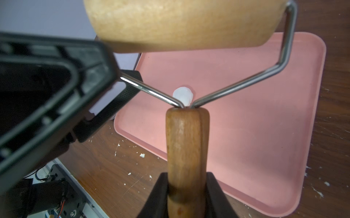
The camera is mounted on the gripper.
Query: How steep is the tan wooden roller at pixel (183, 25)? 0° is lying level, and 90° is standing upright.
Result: 19°.
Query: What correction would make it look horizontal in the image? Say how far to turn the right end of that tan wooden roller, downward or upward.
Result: Turn it downward by 2°.
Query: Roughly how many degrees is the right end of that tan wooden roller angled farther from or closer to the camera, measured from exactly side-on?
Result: Closer to the camera by 4°.
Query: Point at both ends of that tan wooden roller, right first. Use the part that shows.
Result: (280, 22) and (92, 29)
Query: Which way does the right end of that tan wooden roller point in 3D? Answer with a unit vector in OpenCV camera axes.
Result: (0.99, 0.01, -0.12)
